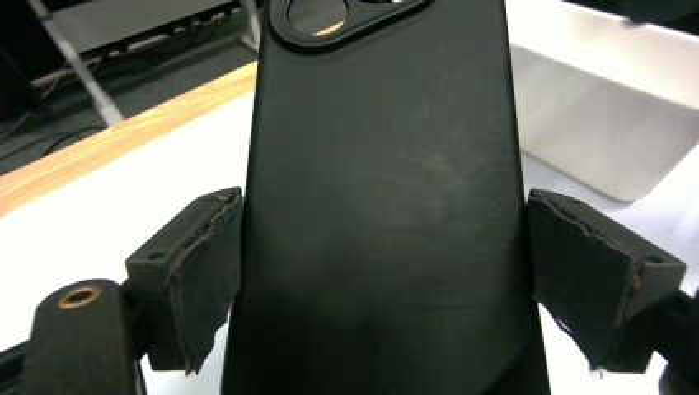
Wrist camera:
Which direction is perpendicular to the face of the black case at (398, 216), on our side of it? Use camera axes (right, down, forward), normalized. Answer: x=0.00, y=-0.25, z=-0.97
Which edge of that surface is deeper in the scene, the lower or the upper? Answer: Upper
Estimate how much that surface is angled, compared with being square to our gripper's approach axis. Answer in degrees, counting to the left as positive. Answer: 0
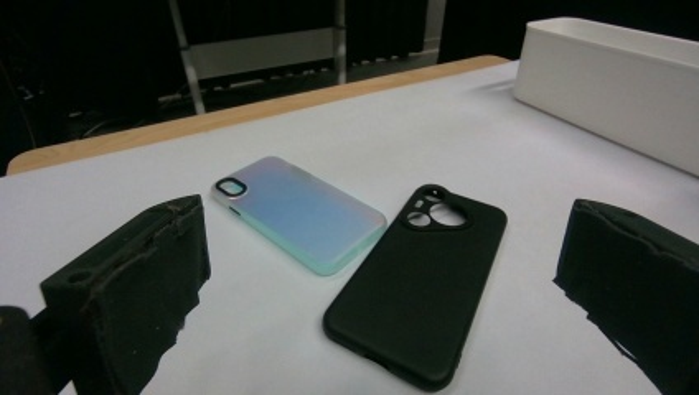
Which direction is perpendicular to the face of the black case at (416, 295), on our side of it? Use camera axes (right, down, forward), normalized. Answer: x=0.02, y=-0.79, z=-0.61
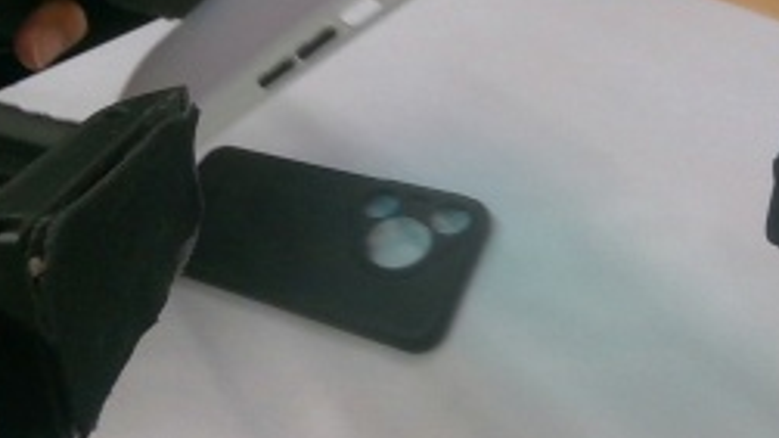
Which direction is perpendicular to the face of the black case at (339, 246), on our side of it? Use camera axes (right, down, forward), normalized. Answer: x=-0.19, y=-0.64, z=-0.74
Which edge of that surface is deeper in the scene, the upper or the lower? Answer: Upper
